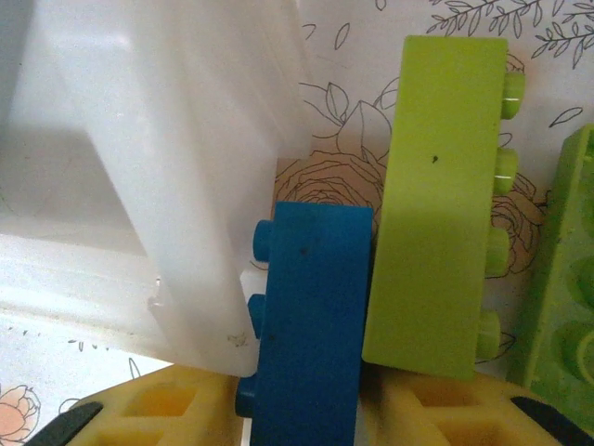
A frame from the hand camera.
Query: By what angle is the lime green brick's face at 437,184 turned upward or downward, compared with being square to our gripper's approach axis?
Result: Up by 35 deg
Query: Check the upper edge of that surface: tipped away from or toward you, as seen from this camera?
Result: Away
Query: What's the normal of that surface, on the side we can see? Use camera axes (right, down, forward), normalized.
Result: (-0.17, -0.17, -0.97)
